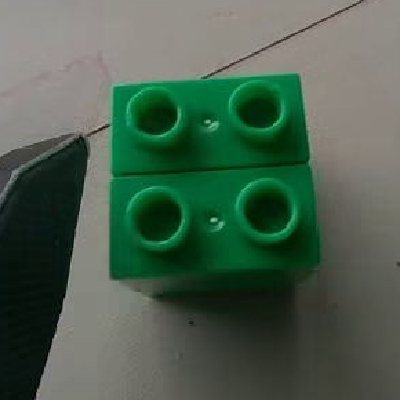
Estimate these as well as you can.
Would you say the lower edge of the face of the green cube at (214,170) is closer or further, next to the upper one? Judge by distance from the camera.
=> Closer
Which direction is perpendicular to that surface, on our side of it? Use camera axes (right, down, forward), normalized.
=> (-0.03, -0.27, -0.96)
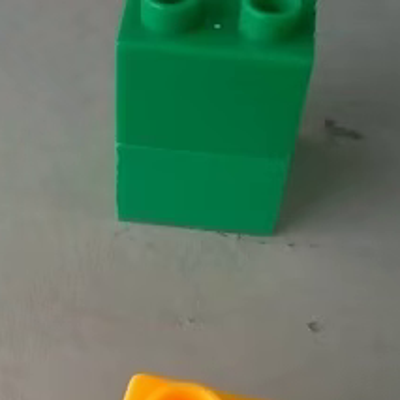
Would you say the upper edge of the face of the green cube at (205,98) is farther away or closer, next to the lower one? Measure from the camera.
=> Closer
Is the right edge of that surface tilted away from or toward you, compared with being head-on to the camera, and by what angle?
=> 5° toward
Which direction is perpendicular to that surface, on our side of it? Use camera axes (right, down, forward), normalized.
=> (-0.09, 0.64, -0.76)
